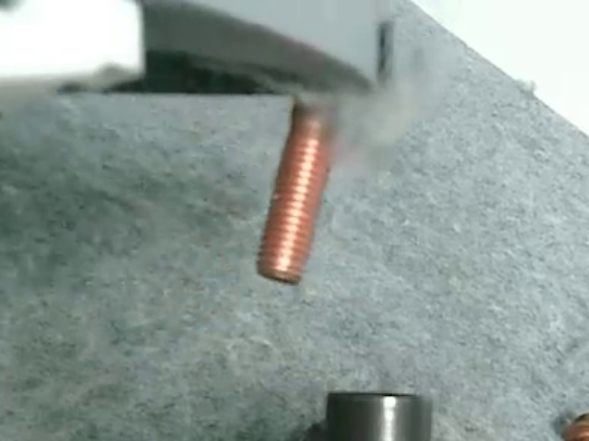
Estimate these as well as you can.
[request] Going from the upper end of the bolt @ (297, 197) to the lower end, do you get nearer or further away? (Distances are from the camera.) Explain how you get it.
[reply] Ends: lower (277, 281); upper (319, 109)
Axis, upper to lower (right, down, forward): x=-0.25, y=0.94, z=-0.25
Result: Nearer
